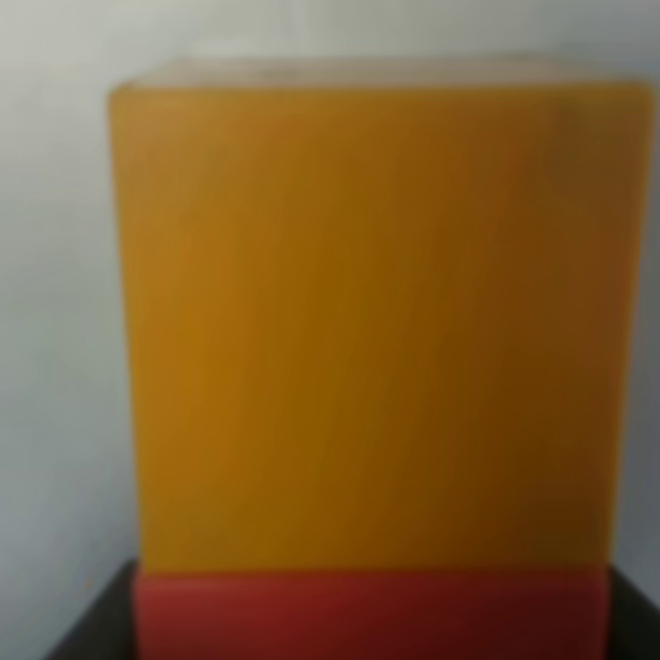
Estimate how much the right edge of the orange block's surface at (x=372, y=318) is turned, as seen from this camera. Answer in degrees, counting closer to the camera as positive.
-3
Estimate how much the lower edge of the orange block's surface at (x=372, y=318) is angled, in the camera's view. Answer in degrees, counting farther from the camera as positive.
17
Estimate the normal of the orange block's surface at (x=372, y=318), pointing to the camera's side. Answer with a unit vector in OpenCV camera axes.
x=0.02, y=0.31, z=-0.95
